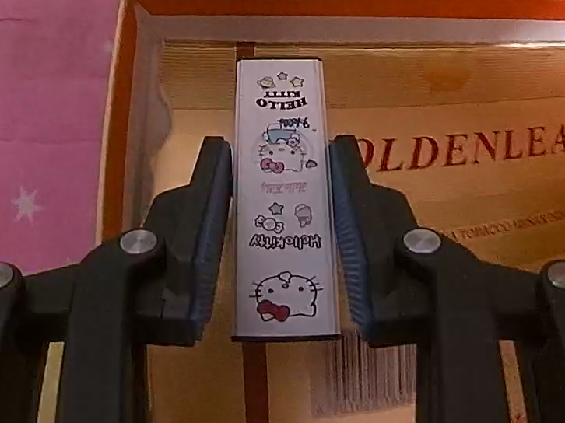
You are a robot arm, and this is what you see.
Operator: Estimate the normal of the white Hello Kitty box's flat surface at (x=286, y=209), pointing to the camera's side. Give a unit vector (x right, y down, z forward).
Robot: x=0.11, y=-0.23, z=-0.97
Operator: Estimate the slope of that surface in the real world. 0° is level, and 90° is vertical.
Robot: 4 degrees
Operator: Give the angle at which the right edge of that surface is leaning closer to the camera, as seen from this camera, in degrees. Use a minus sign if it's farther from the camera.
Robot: -7
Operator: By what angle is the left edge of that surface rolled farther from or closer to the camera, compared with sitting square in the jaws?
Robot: 5 degrees closer
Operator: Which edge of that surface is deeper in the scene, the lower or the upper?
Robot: upper
